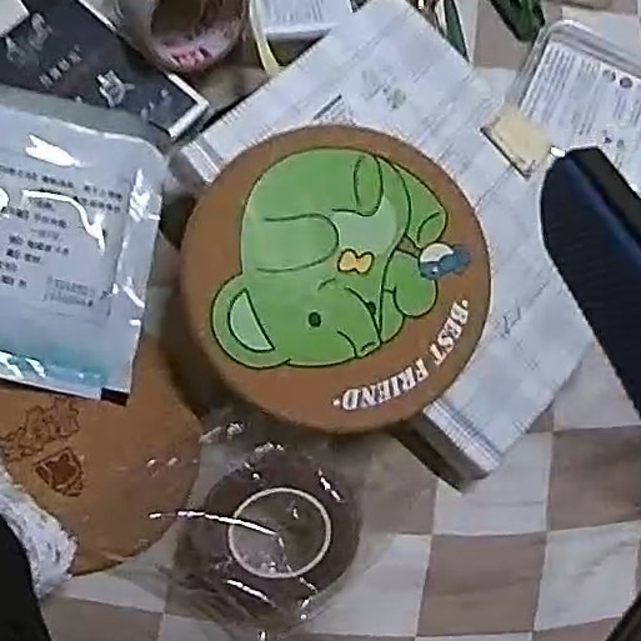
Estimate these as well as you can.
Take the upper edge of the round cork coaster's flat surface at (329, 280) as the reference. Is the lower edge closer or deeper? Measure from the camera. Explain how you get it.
Normal (right, down, forward): [0.27, -0.11, -0.96]
Result: closer
